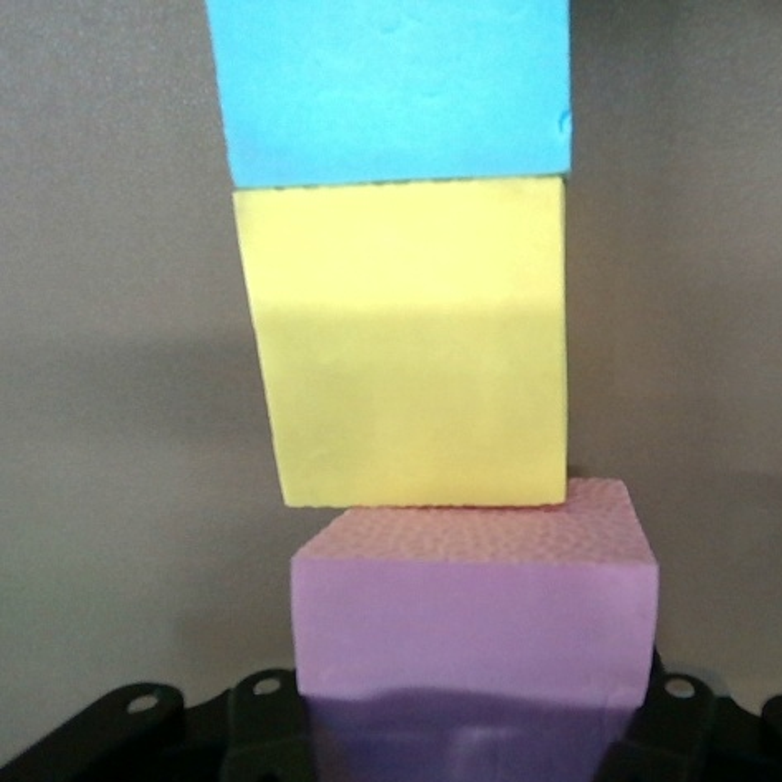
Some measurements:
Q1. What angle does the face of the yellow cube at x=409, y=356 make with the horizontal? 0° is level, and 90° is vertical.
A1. 1 degree

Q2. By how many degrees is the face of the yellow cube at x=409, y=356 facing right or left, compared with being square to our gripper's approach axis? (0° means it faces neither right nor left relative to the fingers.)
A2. 3 degrees left

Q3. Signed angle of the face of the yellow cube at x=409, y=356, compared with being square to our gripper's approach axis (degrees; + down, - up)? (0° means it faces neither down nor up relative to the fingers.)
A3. 11

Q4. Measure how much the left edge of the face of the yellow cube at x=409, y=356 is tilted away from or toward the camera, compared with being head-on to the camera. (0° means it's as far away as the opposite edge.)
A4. 13 degrees away

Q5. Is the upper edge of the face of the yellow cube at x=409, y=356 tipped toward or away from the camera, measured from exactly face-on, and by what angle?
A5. 12 degrees toward

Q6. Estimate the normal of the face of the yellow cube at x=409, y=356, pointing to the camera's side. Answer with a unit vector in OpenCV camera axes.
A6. [-0.25, 0.26, -0.93]

